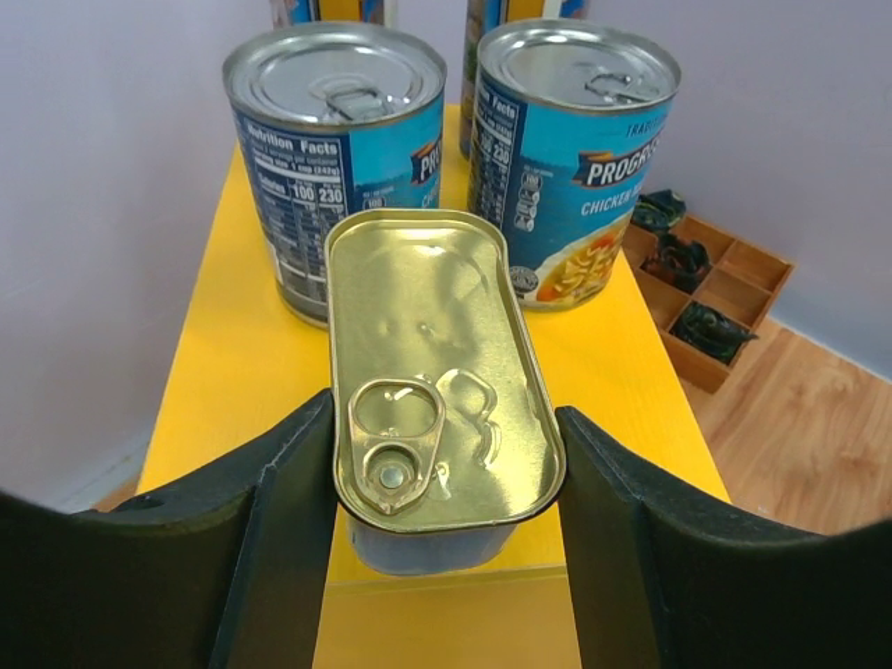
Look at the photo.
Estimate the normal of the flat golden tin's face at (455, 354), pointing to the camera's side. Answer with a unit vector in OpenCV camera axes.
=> [0.05, -0.62, -0.78]
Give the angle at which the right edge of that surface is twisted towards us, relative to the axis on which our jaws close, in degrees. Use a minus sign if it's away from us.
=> -3
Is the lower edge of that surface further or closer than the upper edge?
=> Closer.
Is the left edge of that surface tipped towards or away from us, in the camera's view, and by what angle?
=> 5° towards us.
